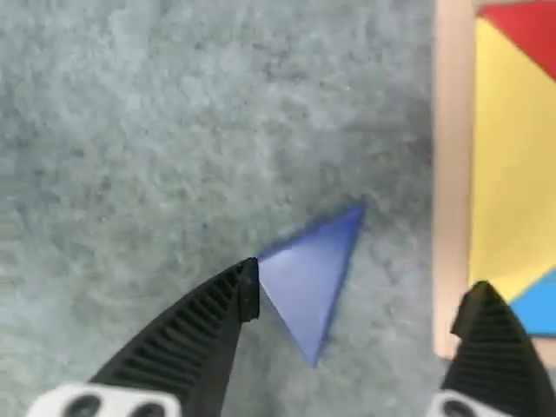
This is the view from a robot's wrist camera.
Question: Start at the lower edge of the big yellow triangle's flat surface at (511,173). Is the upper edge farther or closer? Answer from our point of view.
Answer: closer

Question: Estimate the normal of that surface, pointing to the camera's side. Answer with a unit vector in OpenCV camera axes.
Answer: x=-0.26, y=0.25, z=-0.93

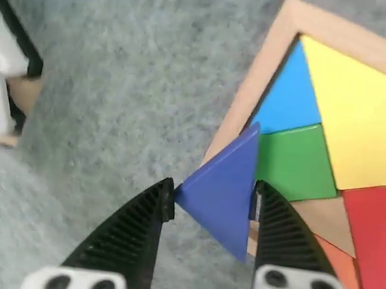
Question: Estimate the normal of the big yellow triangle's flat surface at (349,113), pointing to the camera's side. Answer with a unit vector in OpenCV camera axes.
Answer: x=-0.37, y=0.34, z=-0.86

